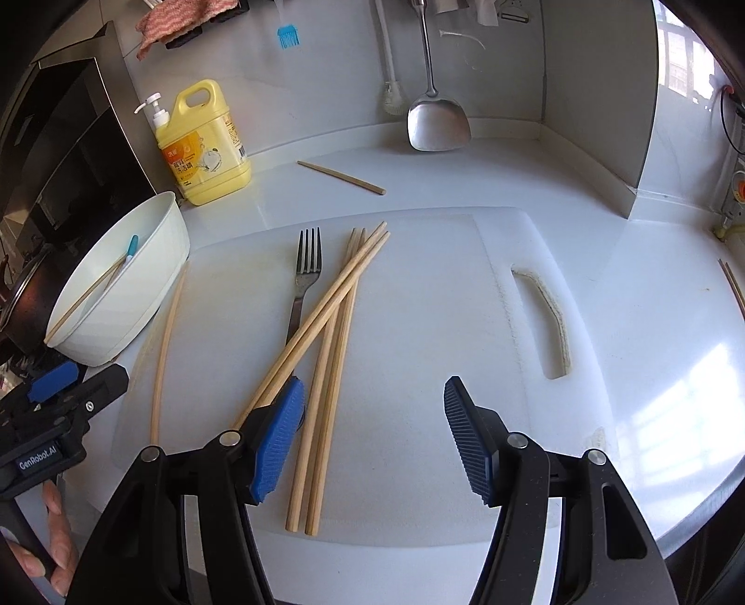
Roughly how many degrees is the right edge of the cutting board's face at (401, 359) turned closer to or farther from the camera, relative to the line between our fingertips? closer to the camera by 9 deg
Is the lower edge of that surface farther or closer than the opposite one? closer
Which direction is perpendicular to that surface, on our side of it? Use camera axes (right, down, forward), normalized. (-0.16, -0.63, -0.76)
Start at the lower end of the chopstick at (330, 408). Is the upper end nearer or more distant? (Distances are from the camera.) more distant
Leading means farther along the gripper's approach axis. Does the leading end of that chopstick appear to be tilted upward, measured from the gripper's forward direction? yes
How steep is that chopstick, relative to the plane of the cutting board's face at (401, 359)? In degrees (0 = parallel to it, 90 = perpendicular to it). 1 deg
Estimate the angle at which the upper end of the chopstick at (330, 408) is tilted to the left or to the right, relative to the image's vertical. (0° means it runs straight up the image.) to the right by 9 deg
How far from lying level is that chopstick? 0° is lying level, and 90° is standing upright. 1 deg
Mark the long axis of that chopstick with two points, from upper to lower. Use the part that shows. (353, 279) and (311, 536)
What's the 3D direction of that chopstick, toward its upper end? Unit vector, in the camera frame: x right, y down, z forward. (0.10, -0.78, 0.62)
